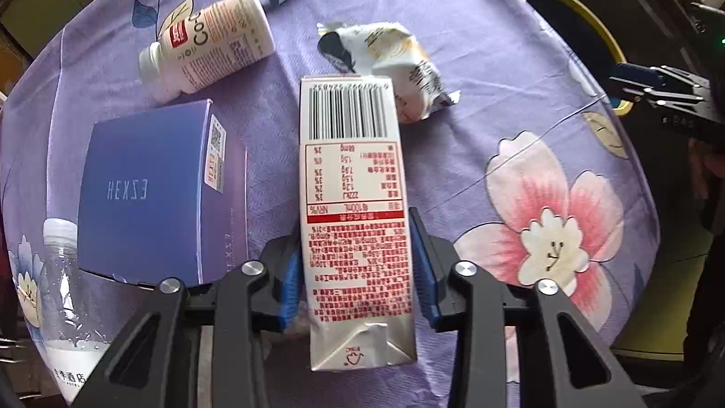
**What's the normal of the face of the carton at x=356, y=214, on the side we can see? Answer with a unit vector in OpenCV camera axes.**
[0.12, -0.11, -0.99]

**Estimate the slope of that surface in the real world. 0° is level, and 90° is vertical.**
4 deg

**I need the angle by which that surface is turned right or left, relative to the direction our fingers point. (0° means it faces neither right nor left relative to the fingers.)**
right by 6 deg

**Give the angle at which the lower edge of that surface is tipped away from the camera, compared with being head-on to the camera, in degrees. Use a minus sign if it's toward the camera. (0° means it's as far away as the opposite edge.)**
-4

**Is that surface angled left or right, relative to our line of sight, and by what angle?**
right by 5 deg

